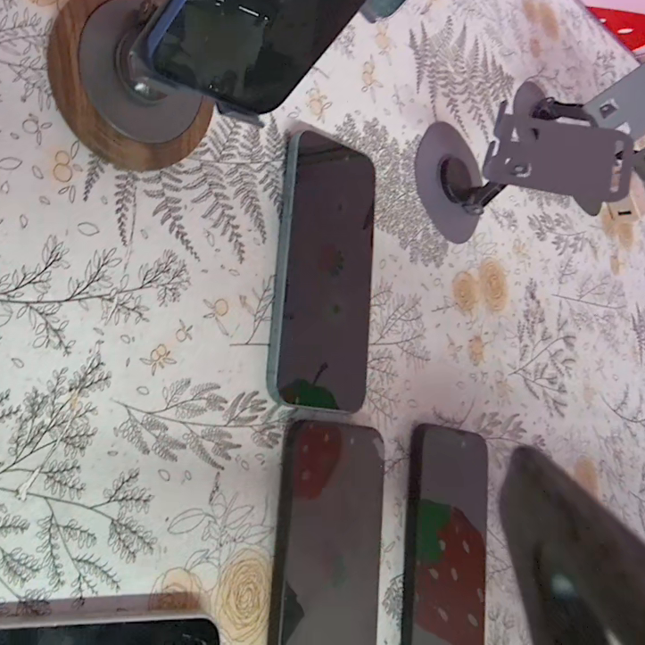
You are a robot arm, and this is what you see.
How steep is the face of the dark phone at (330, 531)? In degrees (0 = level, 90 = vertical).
2°
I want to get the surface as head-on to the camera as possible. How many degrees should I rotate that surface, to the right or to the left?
Turn it 46° left
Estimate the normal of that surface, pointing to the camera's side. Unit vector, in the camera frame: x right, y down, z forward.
[0.70, 0.03, -0.71]
